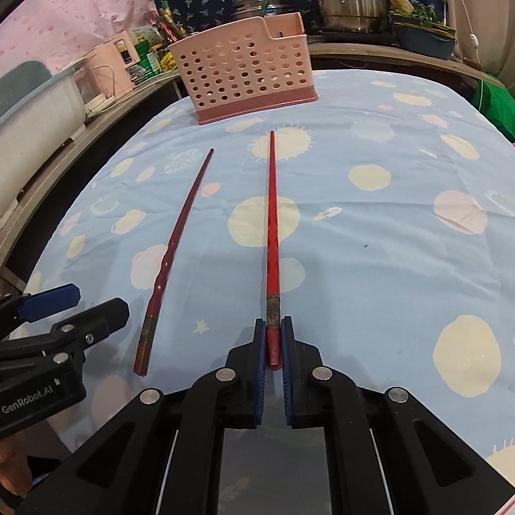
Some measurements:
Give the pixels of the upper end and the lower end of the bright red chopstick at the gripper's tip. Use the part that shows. (272, 130) and (273, 370)
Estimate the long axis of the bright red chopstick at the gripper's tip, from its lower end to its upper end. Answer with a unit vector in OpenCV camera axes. (0.03, -0.80, 0.59)
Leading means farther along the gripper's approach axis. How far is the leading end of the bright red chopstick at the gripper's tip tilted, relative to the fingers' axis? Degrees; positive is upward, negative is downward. 41
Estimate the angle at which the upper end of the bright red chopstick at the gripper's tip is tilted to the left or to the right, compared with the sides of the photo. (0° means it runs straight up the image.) 0 degrees
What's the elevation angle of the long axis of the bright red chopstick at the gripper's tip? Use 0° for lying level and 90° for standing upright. 1 degree
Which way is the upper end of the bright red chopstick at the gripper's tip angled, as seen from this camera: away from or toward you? Away
